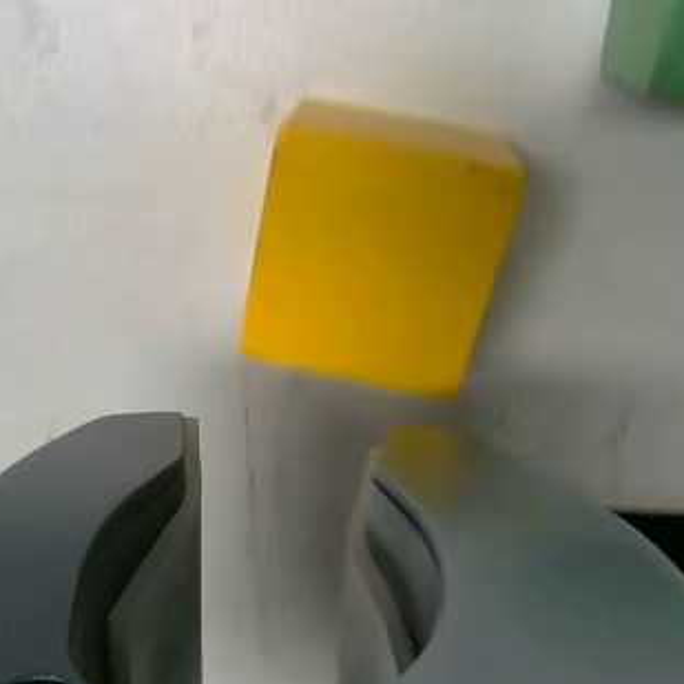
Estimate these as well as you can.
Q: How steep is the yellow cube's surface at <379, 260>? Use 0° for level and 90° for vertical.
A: 2°
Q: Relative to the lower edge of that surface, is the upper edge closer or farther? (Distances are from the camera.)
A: closer
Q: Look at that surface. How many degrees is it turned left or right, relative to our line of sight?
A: 0°
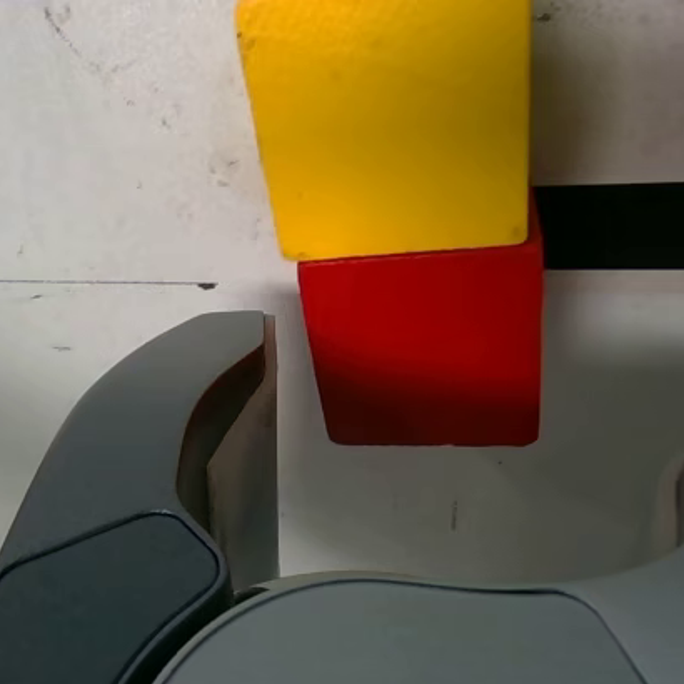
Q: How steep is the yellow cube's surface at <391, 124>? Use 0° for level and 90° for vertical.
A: 2°
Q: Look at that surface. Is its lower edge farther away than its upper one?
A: yes
